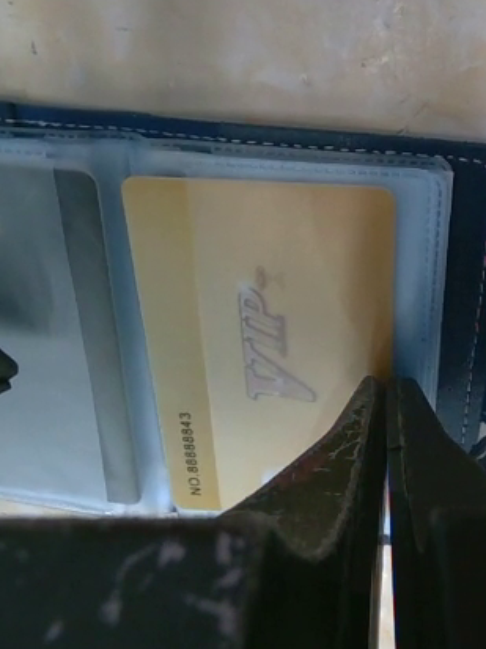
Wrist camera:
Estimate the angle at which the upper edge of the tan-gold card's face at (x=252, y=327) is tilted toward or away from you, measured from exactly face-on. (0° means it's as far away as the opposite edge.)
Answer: toward by 28 deg
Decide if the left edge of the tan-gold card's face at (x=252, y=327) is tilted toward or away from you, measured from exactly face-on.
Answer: away
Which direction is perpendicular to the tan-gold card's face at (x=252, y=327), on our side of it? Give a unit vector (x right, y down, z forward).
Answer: (-0.30, 0.45, -0.84)
